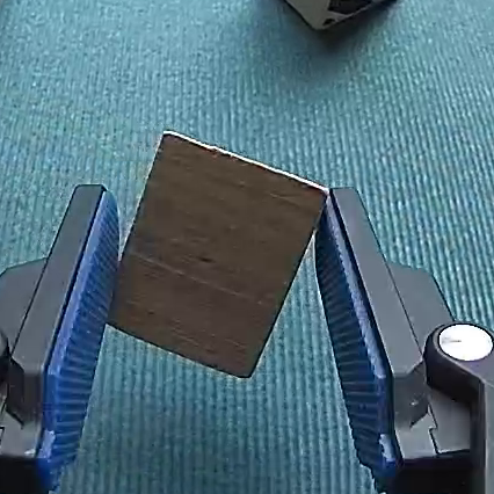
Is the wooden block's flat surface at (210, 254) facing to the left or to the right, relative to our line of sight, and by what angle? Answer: 11° to the left.
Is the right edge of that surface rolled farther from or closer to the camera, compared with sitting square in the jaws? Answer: Closer to the camera.
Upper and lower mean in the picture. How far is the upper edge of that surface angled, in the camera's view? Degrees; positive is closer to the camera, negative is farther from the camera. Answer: 18
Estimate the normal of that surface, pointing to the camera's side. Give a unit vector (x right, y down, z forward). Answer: [-0.13, 0.29, -0.95]
